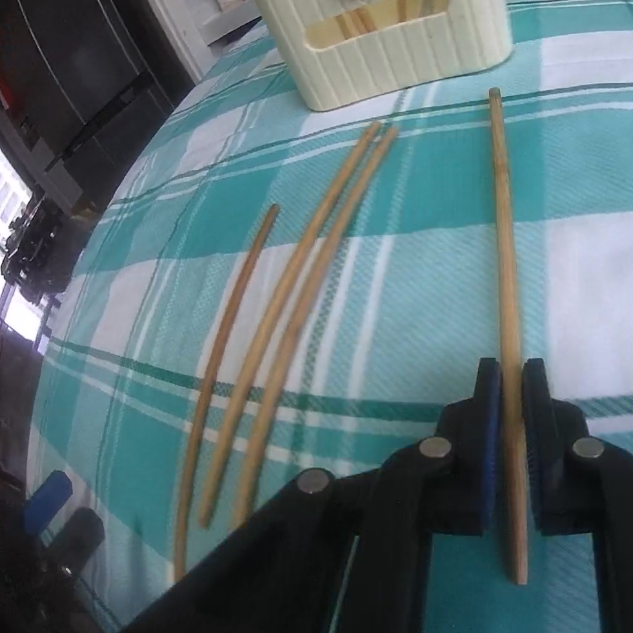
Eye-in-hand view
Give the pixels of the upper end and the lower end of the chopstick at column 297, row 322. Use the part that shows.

column 393, row 126 and column 237, row 528

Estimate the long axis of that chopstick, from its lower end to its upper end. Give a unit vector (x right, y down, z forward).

(0.37, -0.89, 0.28)

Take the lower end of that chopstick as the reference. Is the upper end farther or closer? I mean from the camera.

farther

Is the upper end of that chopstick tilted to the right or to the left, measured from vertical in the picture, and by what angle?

to the right by 21°

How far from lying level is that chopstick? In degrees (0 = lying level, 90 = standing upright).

1°

